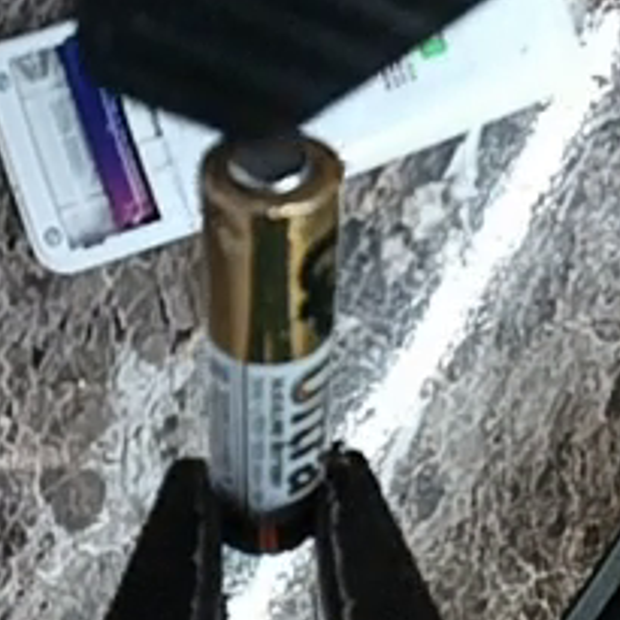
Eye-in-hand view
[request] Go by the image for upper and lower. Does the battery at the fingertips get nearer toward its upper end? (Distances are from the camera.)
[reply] Yes.
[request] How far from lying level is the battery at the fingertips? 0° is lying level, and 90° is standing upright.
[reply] 34 degrees.
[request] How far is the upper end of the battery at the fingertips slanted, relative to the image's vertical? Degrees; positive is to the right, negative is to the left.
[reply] 1
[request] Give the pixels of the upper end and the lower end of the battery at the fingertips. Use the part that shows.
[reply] (x=276, y=134) and (x=266, y=552)
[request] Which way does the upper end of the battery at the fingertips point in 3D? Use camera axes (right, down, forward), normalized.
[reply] (0.03, -0.75, -0.66)
